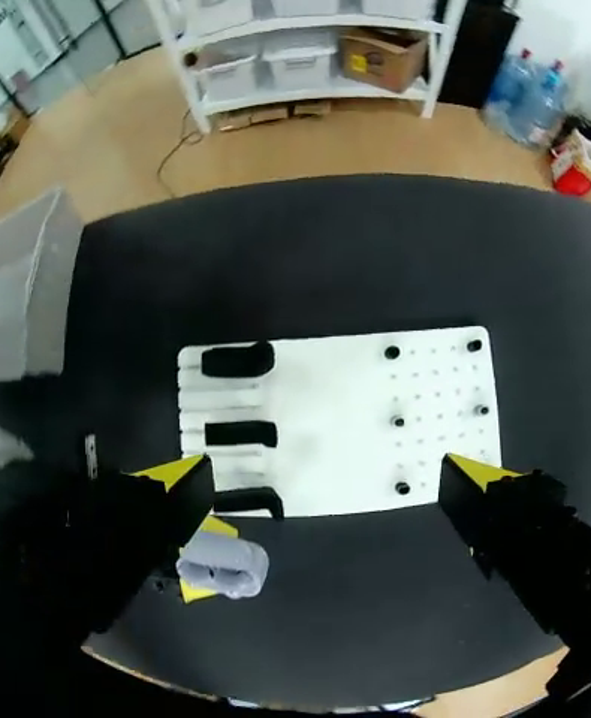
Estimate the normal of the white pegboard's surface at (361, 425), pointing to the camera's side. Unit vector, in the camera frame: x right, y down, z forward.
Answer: [-0.13, -0.15, -0.98]
